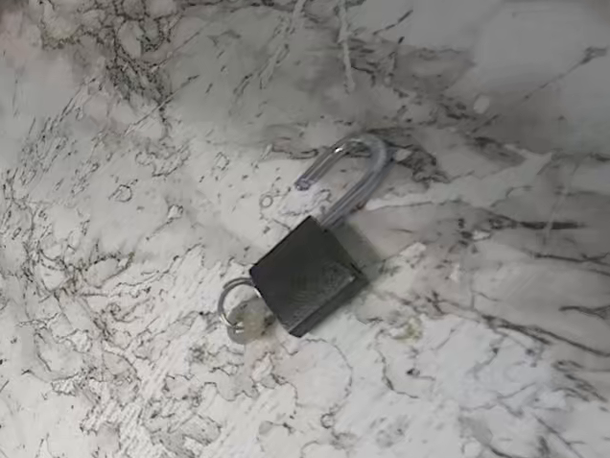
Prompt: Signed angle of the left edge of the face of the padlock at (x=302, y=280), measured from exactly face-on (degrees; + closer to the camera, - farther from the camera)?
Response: -31

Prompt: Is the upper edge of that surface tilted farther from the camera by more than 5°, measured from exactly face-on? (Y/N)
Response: Y

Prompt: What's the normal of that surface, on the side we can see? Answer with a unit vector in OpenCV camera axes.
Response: (-0.48, -0.39, -0.78)

